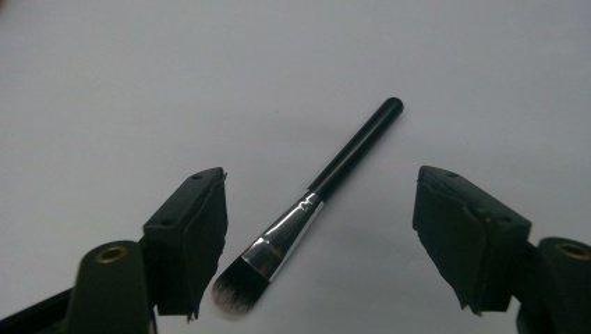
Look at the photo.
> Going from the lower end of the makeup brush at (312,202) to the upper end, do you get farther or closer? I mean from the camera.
Farther
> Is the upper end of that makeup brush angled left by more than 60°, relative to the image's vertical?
No
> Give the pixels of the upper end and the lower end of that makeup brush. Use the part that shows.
(398,98) and (222,309)
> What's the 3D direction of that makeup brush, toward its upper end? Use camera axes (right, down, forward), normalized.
x=0.64, y=-0.74, z=0.21
